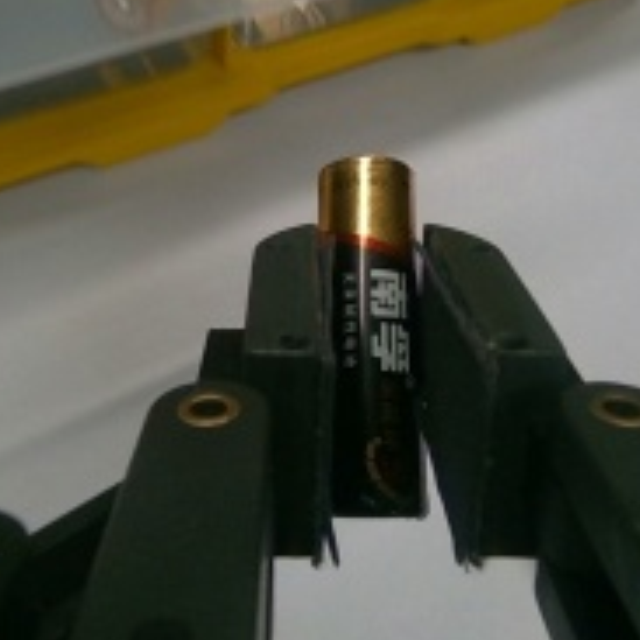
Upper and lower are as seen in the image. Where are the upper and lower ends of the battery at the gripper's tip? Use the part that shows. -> x=362, y=158 and x=380, y=516
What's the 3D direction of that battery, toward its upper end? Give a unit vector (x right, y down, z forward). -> [-0.04, -0.99, 0.15]
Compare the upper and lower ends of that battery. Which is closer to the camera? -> Lower.
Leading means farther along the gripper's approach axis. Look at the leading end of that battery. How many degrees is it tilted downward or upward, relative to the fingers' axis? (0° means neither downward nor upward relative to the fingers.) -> 58° up.
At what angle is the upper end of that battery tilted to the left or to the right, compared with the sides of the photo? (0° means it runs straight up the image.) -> 3° left.
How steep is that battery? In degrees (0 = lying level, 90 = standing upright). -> 21°.
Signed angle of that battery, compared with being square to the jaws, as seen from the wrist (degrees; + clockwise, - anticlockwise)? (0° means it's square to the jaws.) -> -2
